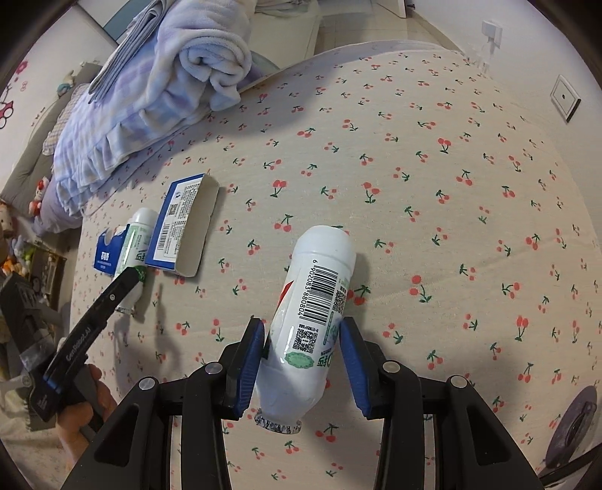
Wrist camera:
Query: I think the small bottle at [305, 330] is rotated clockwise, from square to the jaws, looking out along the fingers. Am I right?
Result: yep
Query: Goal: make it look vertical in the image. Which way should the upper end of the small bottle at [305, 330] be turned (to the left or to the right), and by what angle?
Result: turn it left by 16 degrees
